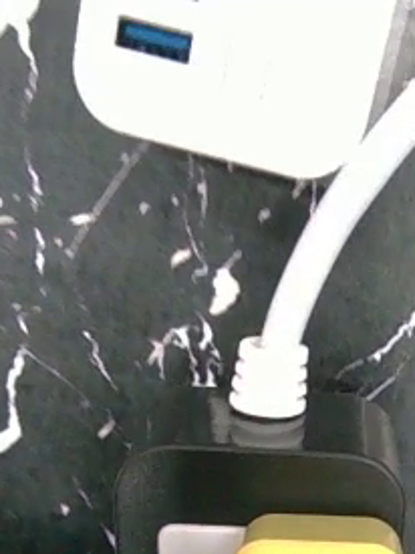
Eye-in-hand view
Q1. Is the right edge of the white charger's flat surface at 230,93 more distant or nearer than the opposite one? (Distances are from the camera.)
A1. Nearer.

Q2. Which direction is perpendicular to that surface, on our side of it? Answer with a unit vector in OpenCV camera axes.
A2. x=-0.22, y=0.09, z=-0.97

